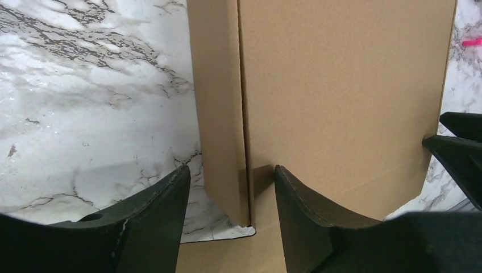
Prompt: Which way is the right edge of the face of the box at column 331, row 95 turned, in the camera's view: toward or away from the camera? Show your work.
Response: Normal (right, down, forward): x=0.52, y=0.19, z=-0.83
Result: away from the camera

